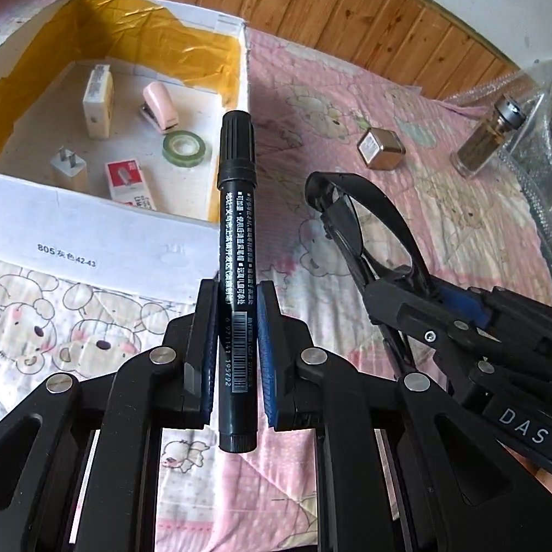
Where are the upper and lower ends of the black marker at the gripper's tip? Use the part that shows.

column 236, row 110 and column 238, row 452

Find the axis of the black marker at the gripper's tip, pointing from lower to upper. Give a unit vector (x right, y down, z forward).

[-0.03, -0.99, 0.16]

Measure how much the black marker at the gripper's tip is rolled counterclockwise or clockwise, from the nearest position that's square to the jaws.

0°

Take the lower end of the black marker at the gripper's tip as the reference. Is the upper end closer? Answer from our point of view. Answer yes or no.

no

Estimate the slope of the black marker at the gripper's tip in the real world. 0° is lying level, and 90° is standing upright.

15°

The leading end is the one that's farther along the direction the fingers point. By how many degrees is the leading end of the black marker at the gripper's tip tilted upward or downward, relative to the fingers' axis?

up by 53°

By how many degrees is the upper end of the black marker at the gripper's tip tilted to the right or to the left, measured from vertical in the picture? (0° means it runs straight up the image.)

0°

